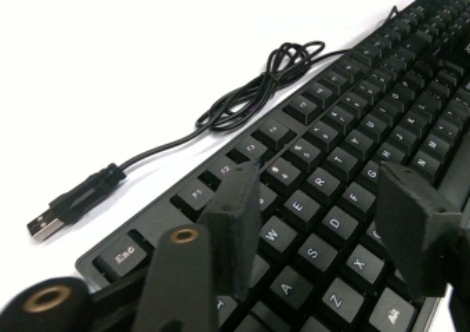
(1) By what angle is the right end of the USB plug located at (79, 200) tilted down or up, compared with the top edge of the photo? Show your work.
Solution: Ends: right (120, 168); left (32, 236)
Result: up by 38°
